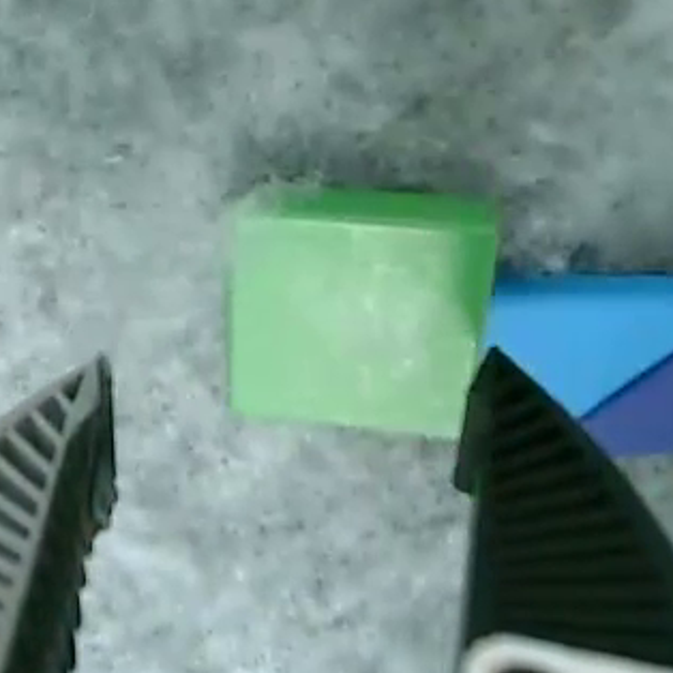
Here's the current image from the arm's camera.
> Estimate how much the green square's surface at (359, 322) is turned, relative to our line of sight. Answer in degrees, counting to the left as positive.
-7
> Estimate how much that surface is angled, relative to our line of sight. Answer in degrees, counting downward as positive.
34
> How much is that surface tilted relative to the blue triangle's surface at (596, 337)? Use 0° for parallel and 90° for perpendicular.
5°
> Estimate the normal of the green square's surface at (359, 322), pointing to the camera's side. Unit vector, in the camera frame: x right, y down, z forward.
[0.07, 0.57, -0.82]
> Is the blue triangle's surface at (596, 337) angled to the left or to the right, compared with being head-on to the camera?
to the right
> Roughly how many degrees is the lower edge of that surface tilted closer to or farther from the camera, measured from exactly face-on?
farther from the camera by 39°
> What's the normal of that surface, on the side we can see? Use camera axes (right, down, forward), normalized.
[0.15, 0.60, -0.79]
